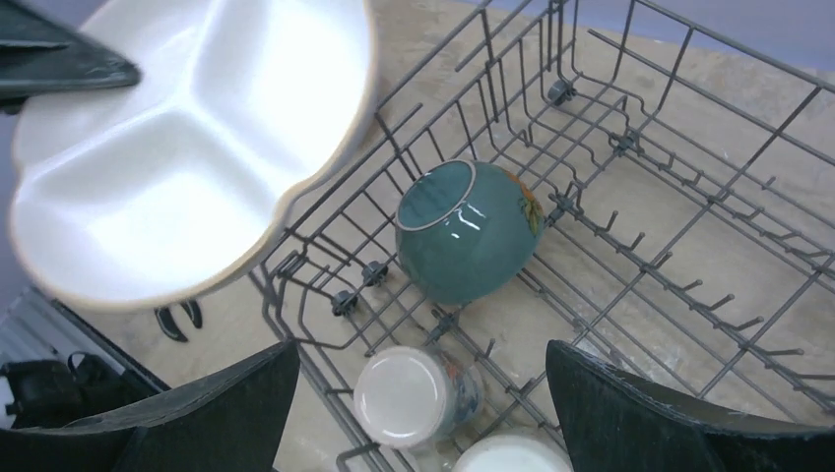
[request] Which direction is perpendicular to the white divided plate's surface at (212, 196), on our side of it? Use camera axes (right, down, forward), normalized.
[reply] [-0.39, -0.35, -0.85]
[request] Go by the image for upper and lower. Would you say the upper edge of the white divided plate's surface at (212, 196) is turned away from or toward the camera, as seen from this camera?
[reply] away
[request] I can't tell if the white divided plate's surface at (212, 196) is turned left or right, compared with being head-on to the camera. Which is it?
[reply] left
